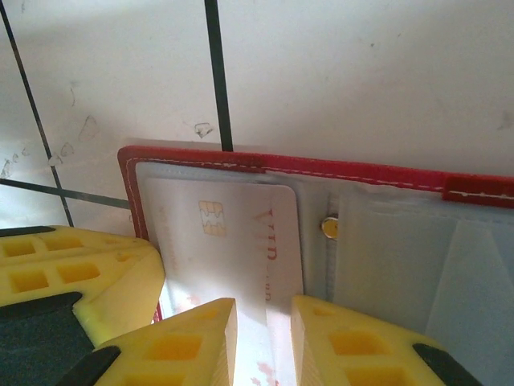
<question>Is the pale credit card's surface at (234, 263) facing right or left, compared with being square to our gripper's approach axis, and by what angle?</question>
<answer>Left by 30°.</answer>
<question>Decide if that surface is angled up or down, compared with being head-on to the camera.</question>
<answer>Down.</answer>
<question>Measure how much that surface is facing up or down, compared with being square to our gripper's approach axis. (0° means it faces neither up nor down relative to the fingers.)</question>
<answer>Up by 5°.</answer>
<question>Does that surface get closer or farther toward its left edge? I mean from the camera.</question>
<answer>Farther.</answer>
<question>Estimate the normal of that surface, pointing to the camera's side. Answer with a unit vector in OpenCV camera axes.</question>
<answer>[-0.50, 0.32, -0.81]</answer>
